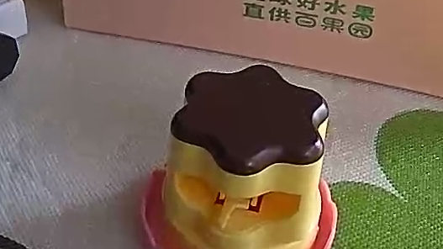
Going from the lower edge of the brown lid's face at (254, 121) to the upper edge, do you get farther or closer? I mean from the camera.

farther

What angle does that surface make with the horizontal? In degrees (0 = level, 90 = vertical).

7 degrees

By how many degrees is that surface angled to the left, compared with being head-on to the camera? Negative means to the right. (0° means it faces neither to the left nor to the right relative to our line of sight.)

-6

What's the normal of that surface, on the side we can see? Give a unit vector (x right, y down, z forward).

x=0.03, y=-0.70, z=-0.72

